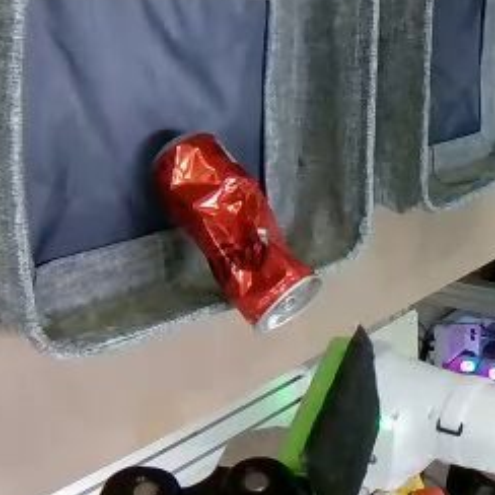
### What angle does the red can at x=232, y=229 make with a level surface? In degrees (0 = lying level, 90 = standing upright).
47 deg

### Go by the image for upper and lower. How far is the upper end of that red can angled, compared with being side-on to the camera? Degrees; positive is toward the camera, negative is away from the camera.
-20

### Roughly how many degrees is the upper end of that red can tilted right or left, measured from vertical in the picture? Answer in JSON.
{"direction": "left", "degrees": 34}

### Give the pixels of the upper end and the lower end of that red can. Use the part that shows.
x=174, y=139 and x=293, y=316

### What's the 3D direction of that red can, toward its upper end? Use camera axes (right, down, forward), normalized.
x=-0.55, y=-0.78, z=0.31

